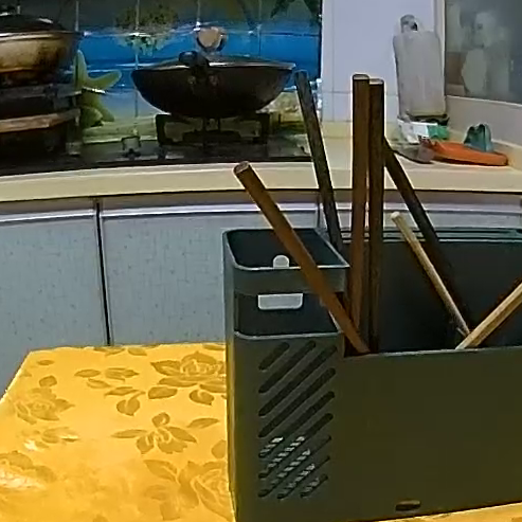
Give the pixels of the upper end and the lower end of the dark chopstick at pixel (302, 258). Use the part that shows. (238, 165) and (363, 353)
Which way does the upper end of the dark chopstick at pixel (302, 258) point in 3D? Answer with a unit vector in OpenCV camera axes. [-0.48, -0.65, -0.59]
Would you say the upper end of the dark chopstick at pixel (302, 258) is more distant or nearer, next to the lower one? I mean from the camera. Nearer.
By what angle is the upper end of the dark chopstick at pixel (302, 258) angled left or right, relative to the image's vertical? Left by 34 deg.
